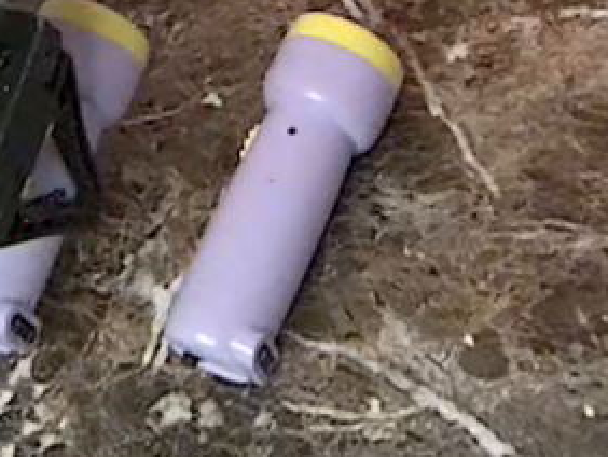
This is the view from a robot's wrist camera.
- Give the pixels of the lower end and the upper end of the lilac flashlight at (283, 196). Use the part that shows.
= (207, 372) and (357, 25)
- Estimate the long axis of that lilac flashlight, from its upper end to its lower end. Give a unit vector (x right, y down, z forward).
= (-0.41, 0.88, -0.24)
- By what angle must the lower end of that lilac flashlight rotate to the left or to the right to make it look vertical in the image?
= turn it 23° right
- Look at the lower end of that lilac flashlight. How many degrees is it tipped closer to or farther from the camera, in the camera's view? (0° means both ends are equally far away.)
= 15° closer
